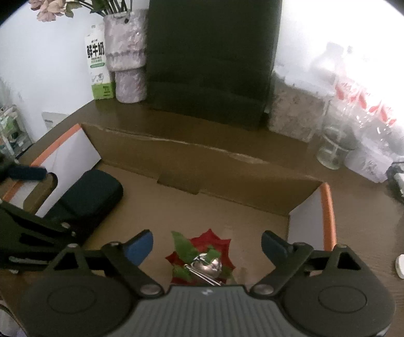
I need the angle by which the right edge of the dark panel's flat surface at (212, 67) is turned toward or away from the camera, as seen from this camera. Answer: toward the camera by 22°
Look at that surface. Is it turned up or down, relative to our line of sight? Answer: down
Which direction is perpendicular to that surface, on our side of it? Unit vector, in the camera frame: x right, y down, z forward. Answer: [-0.41, 0.59, -0.70]
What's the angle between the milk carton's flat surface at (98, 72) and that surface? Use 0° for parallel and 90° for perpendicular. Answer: 17°
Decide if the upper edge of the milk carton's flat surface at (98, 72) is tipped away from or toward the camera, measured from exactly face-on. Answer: toward the camera
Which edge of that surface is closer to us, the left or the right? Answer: the right edge
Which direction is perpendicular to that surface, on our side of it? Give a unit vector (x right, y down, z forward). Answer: [-0.13, 0.66, -0.74]
